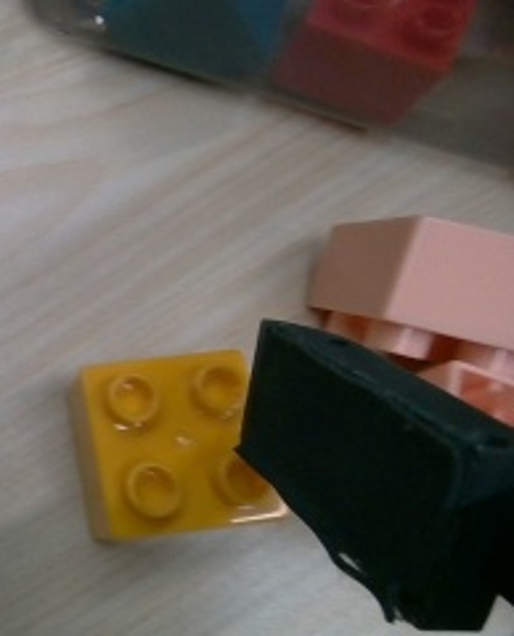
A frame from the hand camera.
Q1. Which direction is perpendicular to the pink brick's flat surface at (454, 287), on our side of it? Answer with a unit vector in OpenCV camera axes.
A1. (0.29, 0.05, -0.96)

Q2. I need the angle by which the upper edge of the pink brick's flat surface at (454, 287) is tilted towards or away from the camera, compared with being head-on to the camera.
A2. towards by 1°

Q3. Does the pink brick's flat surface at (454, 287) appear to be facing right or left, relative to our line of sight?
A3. right

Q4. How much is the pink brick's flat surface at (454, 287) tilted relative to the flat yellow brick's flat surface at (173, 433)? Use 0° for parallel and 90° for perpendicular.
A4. 20°

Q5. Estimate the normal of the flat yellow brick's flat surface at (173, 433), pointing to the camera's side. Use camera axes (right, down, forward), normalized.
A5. (0.43, -0.25, -0.87)

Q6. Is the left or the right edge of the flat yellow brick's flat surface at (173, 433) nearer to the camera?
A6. left

